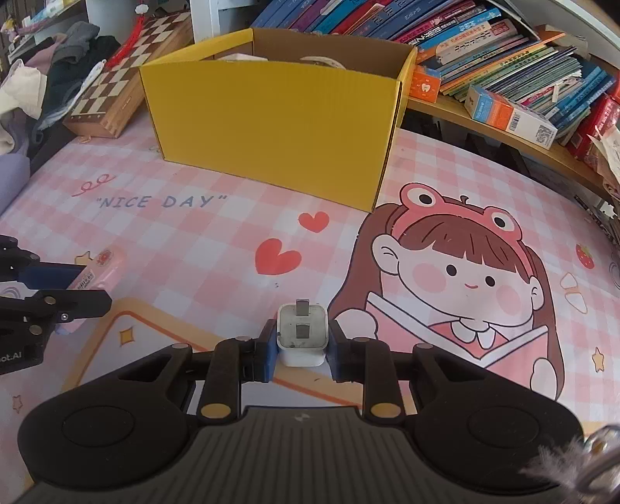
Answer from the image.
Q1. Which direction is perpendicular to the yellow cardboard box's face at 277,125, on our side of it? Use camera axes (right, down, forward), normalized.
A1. (-0.36, 0.74, -0.57)

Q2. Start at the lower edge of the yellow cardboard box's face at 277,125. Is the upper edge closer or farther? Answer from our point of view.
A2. Closer.

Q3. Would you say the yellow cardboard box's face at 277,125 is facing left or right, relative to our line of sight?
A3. Left.

